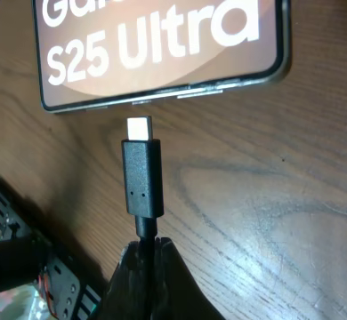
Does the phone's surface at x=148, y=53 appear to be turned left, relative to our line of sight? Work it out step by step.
Normal (right, down, forward): [-0.45, 0.13, -0.88]
Result: Yes
